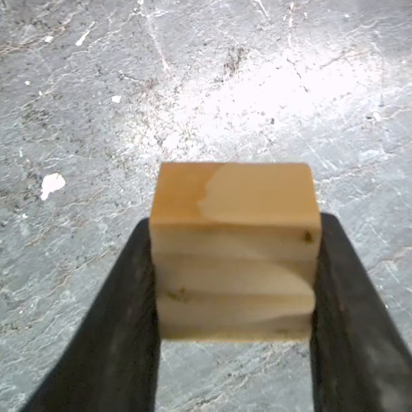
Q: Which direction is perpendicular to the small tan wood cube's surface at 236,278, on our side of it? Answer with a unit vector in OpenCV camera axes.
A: [-0.10, 0.62, -0.78]
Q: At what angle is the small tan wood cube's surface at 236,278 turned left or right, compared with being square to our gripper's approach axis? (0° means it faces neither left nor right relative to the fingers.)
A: 3 degrees left.
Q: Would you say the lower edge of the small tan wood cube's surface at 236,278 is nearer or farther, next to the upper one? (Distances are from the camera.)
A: Farther.
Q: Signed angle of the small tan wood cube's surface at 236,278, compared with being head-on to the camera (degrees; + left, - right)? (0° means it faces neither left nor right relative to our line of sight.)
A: 3
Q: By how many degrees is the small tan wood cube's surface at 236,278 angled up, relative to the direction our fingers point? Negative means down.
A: 13
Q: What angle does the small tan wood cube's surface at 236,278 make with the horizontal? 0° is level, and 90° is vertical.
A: 6 degrees.
